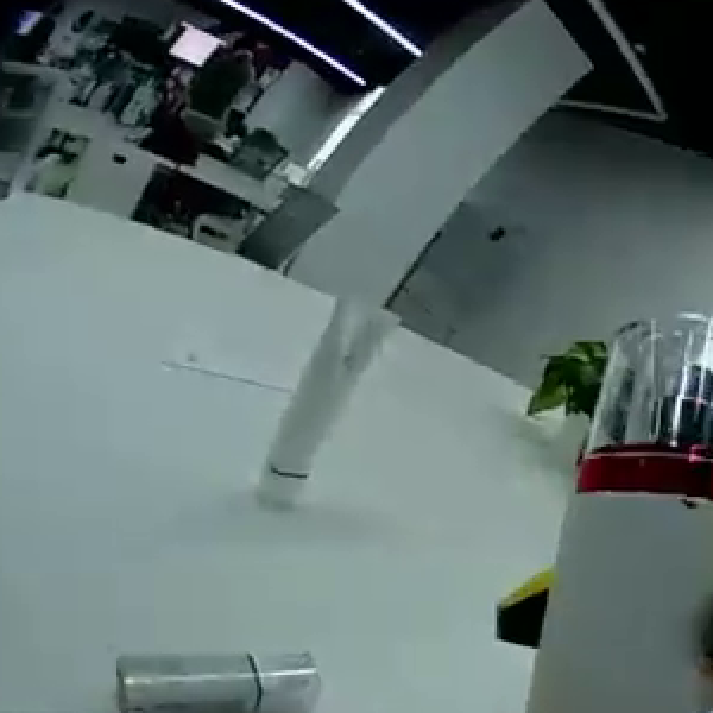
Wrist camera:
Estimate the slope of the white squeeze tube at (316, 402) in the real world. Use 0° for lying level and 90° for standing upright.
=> 88°
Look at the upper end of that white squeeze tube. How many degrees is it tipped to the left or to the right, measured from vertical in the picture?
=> to the right by 26°
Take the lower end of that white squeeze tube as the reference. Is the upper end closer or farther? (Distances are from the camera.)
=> closer
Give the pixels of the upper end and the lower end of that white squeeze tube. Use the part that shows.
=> (372, 301) and (271, 508)
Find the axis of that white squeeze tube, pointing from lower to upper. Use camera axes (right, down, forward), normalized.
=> x=0.47, y=-0.85, z=-0.25
